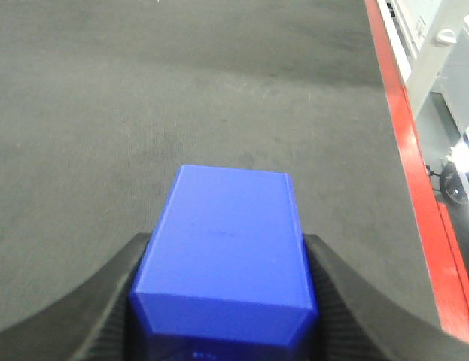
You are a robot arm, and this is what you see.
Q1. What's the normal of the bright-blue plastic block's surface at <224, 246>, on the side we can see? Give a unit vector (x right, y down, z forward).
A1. [0.06, -0.89, -0.46]

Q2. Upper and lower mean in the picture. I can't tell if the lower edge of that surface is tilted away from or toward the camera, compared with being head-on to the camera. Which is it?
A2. toward the camera

